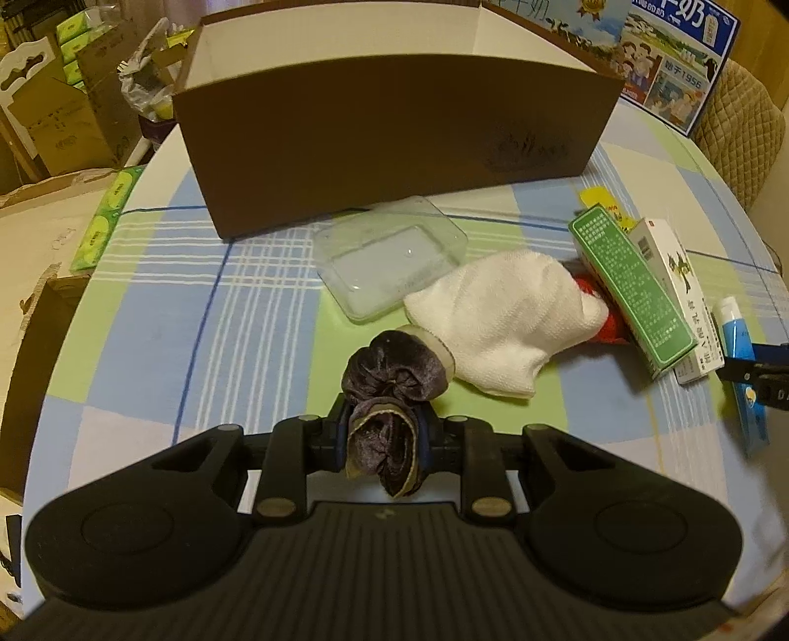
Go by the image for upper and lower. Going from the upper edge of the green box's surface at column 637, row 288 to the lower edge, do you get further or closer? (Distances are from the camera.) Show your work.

Normal (right, down, forward): (-0.57, -0.26, -0.78)
Result: Closer.

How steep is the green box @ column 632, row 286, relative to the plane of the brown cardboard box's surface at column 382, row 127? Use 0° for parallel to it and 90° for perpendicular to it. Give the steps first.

Ends: lower column 678, row 361; upper column 578, row 215
Axis, upper to lower (right, down, forward): (0.30, 0.81, -0.50)
Other normal: (0.35, 0.83, -0.43)
Result: 85 degrees.

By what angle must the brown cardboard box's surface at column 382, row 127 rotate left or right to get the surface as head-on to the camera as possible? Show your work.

Normal (right, down, forward): (0.35, 0.83, -0.43)
Result: Turn it 23 degrees left.

